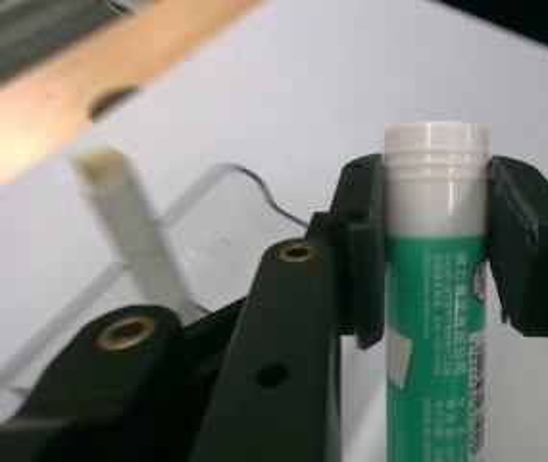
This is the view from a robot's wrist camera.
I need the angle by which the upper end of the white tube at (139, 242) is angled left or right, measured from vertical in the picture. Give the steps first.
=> Ends: upper (88, 151); lower (186, 323)
Result: 30° left
